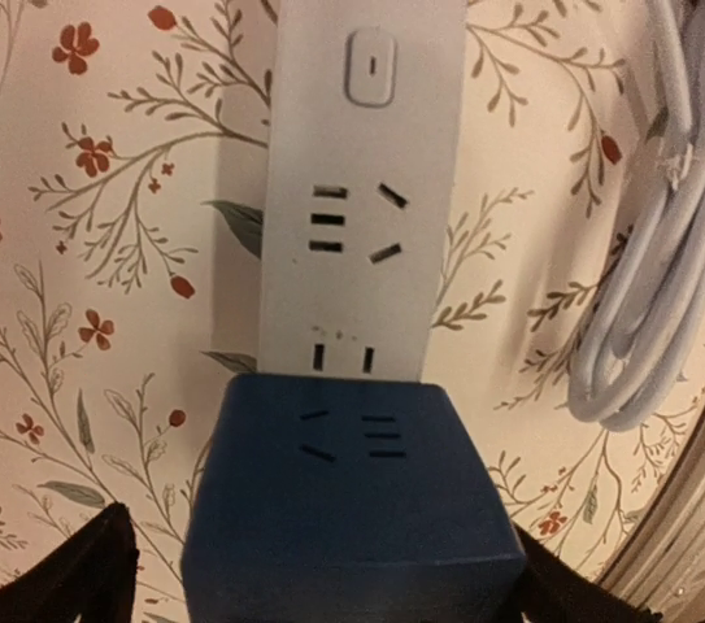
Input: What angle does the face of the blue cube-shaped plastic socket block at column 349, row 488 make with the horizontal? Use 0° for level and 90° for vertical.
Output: 89°
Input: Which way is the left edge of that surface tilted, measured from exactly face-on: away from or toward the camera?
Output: toward
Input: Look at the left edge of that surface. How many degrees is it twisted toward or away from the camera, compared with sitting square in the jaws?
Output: toward by 4°
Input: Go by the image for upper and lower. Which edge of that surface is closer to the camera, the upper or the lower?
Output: lower
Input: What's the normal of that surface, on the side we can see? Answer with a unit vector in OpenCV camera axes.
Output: x=0.12, y=-0.93, z=-0.35
